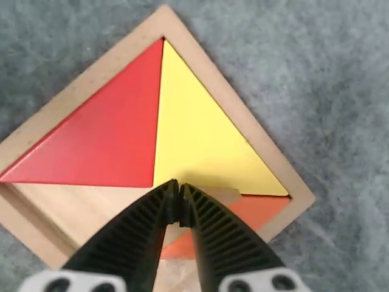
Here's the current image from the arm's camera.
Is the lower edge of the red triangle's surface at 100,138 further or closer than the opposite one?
further
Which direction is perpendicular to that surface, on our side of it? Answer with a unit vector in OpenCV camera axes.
[0.10, 0.16, -0.98]
